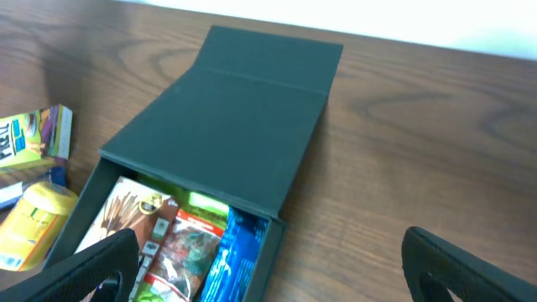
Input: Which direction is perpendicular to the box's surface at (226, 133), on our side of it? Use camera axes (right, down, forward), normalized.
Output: (0.00, -0.67, -0.74)
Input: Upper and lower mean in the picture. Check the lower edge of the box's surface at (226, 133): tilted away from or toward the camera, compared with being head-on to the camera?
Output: toward
